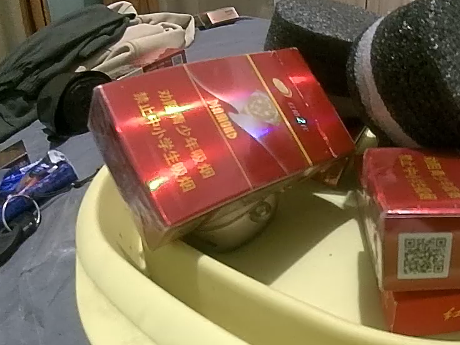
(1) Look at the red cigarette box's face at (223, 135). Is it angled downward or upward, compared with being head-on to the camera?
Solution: Upward.
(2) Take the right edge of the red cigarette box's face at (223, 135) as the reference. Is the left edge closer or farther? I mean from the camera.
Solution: Closer.
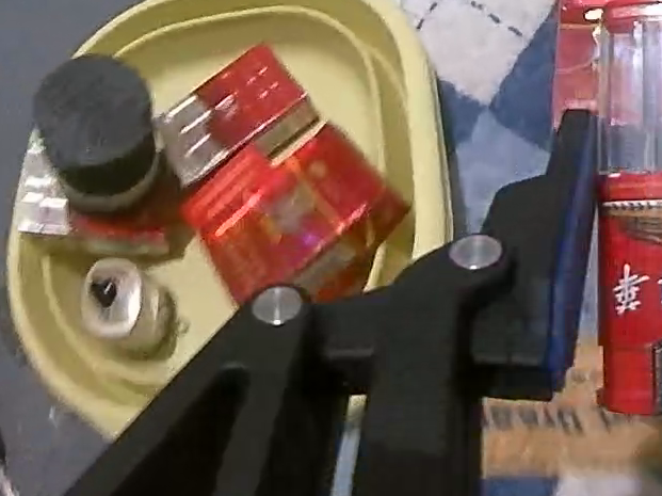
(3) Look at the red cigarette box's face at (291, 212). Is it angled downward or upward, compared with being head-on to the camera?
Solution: Upward.
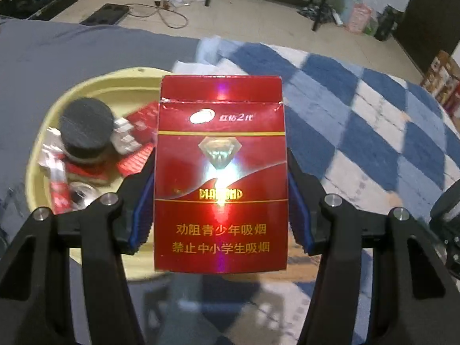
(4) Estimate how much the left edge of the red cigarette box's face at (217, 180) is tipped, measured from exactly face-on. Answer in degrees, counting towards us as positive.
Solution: 2
